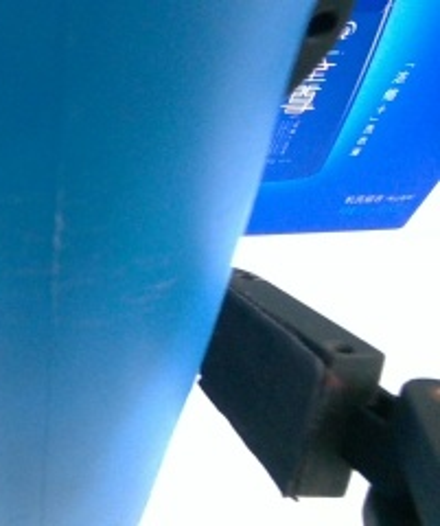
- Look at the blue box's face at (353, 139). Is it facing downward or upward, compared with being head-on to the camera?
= Down
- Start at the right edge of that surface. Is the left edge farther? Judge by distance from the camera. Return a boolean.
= False
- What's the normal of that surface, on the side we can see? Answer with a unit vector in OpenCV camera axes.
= [0.40, 0.66, -0.64]
